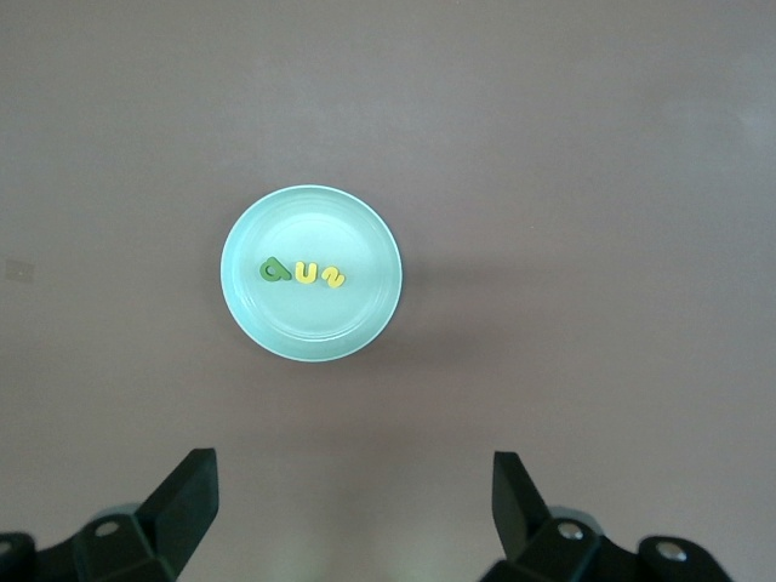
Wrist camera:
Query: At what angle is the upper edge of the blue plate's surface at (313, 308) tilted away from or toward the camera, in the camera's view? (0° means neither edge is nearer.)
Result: Toward by 15°.
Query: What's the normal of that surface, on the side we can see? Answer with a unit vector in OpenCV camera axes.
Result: (0.05, 0.22, -0.98)
